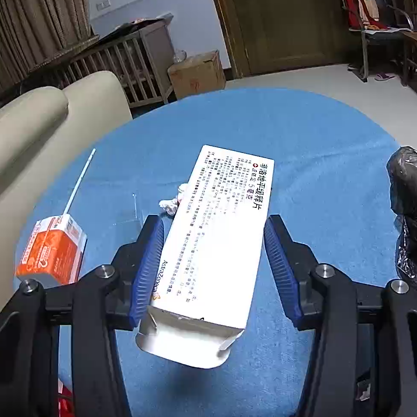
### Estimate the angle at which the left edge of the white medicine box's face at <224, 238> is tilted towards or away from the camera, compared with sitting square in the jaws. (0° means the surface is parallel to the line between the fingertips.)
2 deg away from the camera

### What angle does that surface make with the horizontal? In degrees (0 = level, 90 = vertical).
15 deg

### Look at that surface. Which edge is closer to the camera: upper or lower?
the lower edge

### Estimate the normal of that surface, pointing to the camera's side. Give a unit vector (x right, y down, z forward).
(-0.03, -0.61, -0.79)

